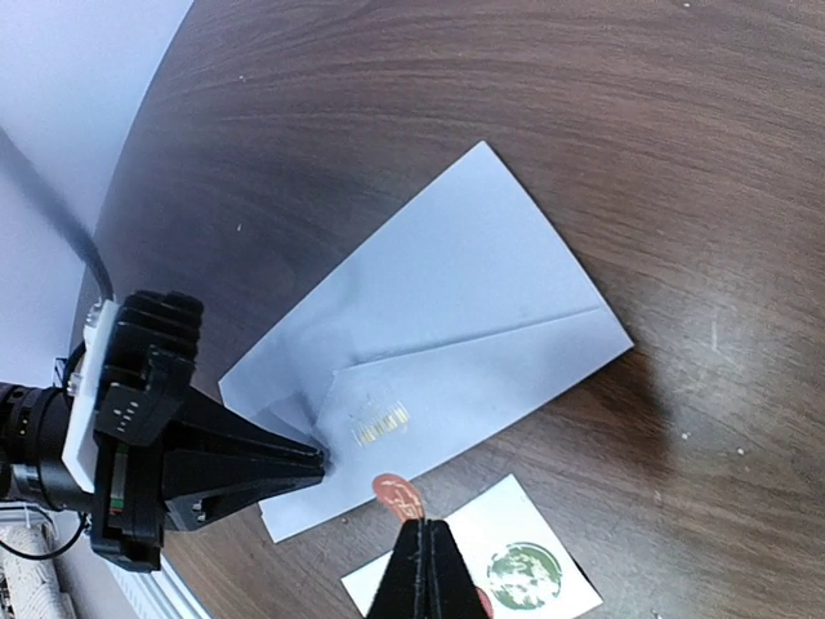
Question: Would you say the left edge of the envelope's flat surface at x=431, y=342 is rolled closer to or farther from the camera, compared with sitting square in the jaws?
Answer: Farther.

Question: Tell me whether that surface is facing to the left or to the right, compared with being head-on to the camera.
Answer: Left.

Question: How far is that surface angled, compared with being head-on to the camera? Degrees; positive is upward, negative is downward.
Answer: 5

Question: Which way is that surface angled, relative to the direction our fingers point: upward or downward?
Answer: Up.

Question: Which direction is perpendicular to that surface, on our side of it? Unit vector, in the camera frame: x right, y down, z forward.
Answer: x=-0.52, y=-0.14, z=-0.85

